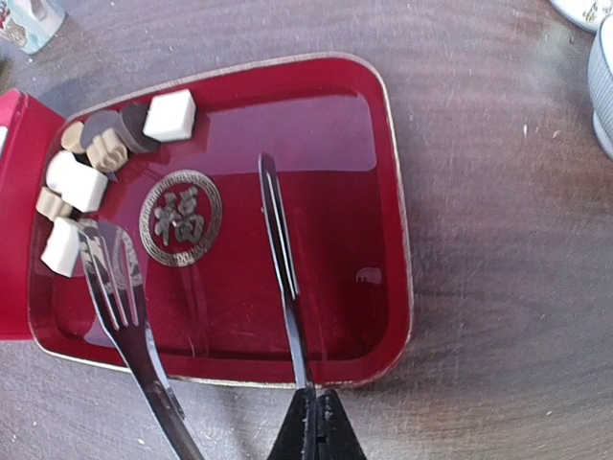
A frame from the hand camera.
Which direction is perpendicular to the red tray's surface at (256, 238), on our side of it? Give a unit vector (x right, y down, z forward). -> (-0.15, -0.21, -0.97)
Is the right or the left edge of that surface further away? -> left
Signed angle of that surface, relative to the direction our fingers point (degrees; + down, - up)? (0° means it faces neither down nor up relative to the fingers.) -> -36
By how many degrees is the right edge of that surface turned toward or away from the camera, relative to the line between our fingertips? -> toward by 7 degrees
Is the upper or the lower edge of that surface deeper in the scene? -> upper
